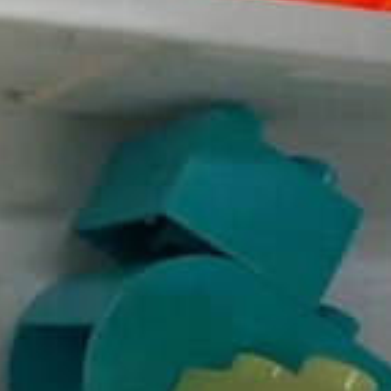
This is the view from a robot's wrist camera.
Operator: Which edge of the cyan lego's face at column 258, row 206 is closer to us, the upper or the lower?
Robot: the lower edge
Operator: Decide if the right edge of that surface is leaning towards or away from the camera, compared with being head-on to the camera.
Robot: away from the camera
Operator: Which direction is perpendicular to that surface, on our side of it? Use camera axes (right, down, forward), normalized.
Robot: x=0.52, y=-0.16, z=-0.84
